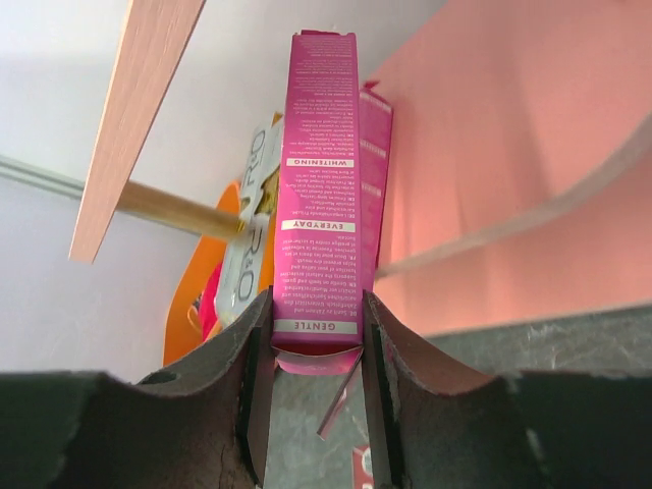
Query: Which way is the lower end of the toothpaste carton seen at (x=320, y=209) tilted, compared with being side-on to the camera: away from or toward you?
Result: Toward
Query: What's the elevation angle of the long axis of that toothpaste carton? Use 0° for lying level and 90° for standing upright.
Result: 3°
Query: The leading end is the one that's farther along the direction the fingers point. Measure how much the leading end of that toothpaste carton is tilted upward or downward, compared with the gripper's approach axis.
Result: 18° up
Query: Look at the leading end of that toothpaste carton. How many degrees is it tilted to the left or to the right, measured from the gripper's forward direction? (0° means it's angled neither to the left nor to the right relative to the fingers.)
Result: 1° right
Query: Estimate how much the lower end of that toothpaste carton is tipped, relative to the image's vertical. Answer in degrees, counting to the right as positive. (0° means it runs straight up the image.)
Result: 0
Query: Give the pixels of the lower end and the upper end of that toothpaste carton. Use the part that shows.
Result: (x=319, y=374) and (x=321, y=32)
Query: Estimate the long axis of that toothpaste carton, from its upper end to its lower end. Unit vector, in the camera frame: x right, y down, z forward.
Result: (0.00, 0.92, -0.39)
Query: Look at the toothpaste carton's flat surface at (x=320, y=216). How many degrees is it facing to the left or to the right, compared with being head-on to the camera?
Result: 2° right
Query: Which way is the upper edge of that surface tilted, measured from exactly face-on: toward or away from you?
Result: Away
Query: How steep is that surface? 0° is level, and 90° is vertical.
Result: 58°
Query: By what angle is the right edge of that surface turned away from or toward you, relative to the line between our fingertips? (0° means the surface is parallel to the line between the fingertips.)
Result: 2° away
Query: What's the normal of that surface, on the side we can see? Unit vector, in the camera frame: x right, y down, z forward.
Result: (0.04, -0.39, -0.92)
